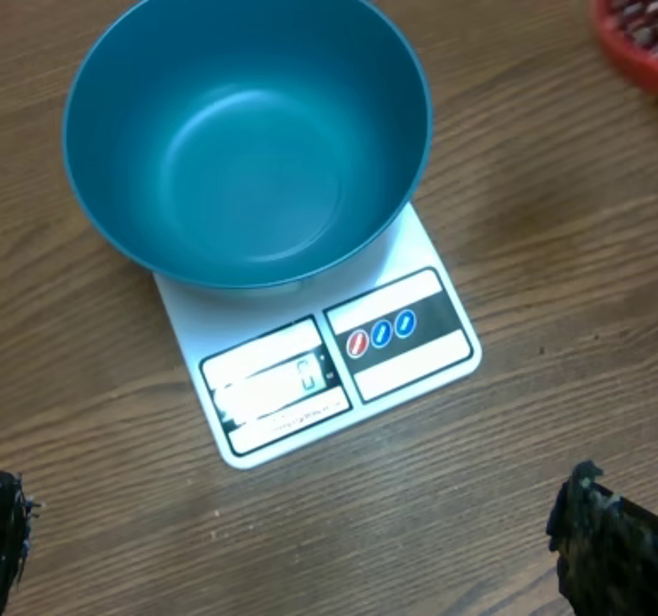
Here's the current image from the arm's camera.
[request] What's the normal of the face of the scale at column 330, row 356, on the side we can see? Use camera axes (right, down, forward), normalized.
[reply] [0.08, -0.19, -0.98]
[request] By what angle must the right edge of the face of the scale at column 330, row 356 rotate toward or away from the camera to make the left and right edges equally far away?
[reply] turn it toward the camera by 5 degrees
